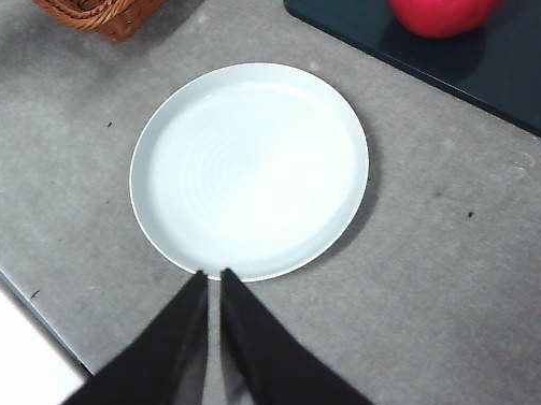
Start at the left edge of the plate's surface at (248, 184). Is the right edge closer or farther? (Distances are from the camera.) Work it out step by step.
Normal (right, down, forward): x=-0.13, y=-0.36, z=-0.93
Result: closer
